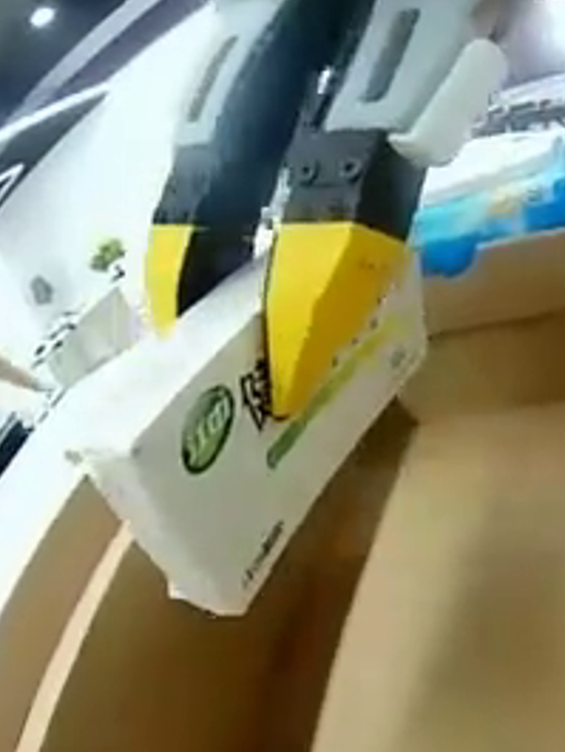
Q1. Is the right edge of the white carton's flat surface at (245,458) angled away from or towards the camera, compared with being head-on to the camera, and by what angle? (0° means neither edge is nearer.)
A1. 47 degrees away

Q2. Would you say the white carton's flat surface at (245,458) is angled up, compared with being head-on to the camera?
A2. nope

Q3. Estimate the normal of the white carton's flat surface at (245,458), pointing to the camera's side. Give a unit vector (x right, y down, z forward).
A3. x=0.75, y=0.09, z=-0.65

